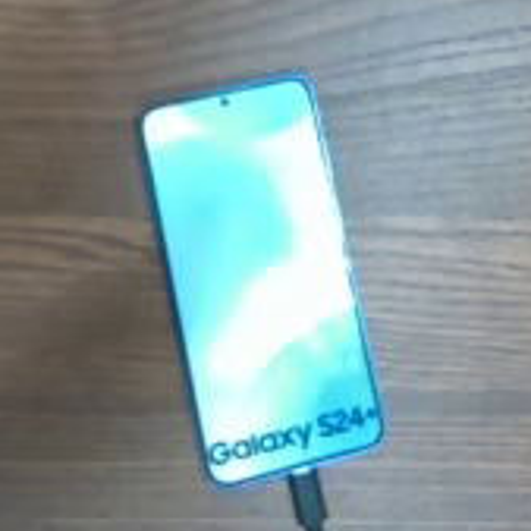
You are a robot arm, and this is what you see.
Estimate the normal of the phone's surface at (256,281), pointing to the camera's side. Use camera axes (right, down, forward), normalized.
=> (0.01, 0.10, -1.00)
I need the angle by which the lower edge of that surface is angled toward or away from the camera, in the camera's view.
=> away by 6 deg
